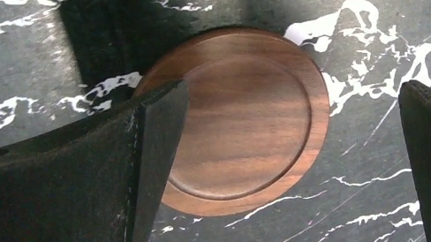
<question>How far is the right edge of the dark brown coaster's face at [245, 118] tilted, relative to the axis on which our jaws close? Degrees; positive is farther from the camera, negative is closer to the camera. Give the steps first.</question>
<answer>Normal (right, down, forward): (0.13, 0.48, -0.87)
Line between the fingertips: (0.97, 0.02, -0.23)
Result: 19</answer>
